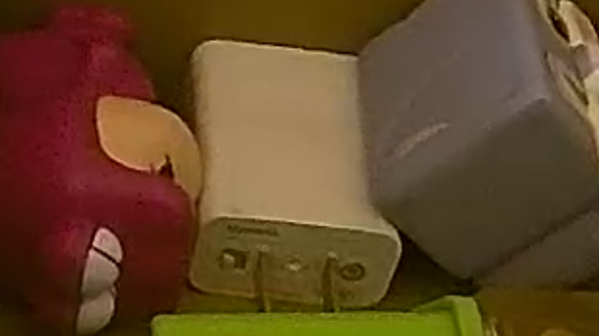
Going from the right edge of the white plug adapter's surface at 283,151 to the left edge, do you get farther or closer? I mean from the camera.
closer
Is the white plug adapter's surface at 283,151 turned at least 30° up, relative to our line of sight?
yes
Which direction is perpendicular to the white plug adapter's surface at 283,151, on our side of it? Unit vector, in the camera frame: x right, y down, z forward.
x=0.20, y=-0.69, z=-0.70
